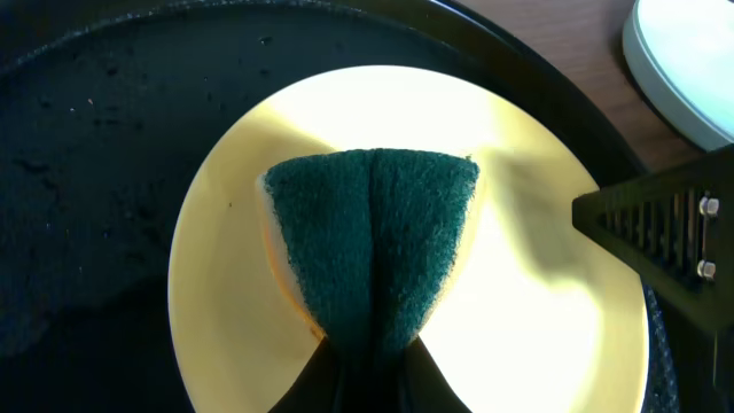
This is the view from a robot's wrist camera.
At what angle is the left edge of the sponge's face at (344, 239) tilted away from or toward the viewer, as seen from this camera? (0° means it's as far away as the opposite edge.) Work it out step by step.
Normal (right, down, forward): [0.00, -0.20, -0.98]
Result: away by 4°

